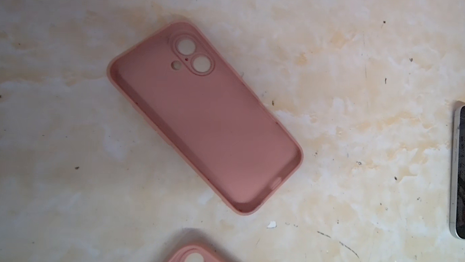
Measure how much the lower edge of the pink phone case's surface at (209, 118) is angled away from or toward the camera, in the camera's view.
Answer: 17° toward
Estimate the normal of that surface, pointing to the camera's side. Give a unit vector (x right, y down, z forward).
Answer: (-0.05, -0.25, -0.97)
